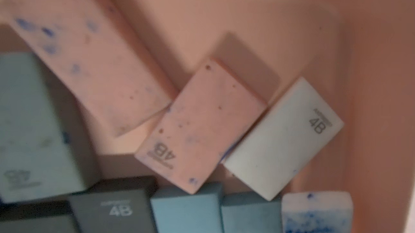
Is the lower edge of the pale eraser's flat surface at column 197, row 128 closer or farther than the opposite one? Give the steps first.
Normal (right, down, forward): (-0.27, 0.24, -0.93)
Result: farther
